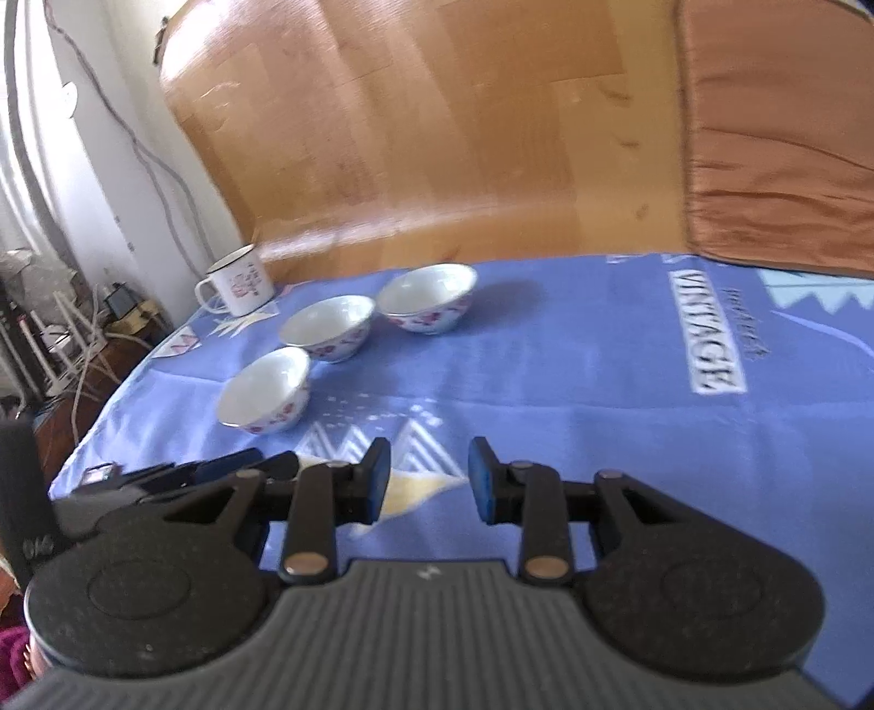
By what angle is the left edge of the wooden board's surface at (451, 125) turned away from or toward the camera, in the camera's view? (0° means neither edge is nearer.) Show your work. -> Normal (right, down, forward): x=-0.36, y=0.65, z=-0.67
Result: Away from the camera by 19°
